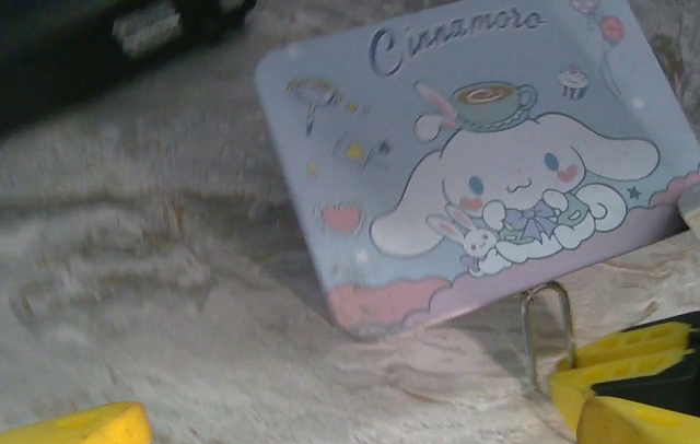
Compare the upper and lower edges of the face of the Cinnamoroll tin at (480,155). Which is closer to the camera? lower
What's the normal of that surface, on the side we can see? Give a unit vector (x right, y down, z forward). [0.04, -0.28, -0.96]
